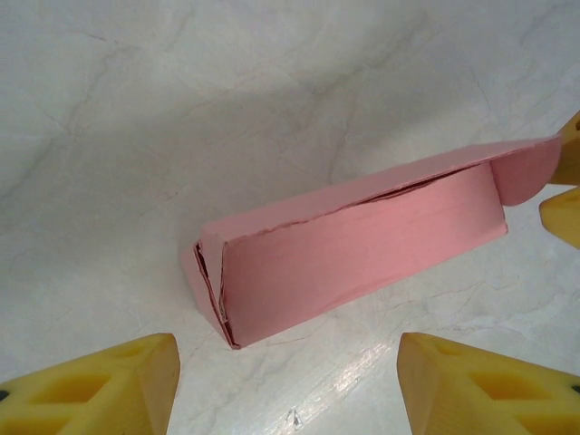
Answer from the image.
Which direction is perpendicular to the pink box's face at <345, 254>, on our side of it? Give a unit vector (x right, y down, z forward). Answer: [0.38, 0.04, -0.92]
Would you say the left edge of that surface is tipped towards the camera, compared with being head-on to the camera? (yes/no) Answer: Yes
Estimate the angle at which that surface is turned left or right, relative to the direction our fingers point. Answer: Right by 23 degrees
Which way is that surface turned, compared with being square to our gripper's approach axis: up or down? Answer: Up
